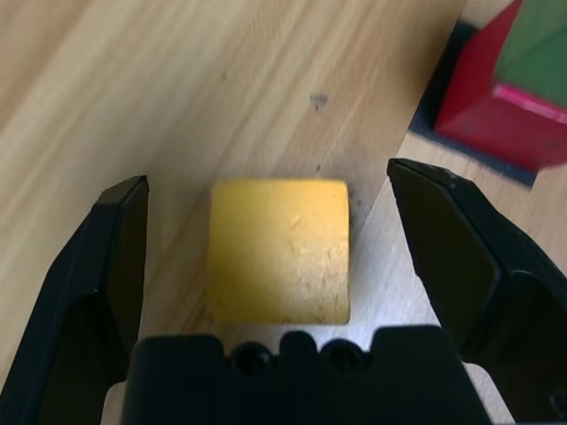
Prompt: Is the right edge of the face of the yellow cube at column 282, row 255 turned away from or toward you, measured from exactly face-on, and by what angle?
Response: 7 degrees away

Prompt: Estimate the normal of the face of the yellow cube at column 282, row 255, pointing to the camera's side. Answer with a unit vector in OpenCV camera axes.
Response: (0.12, -0.14, -0.98)

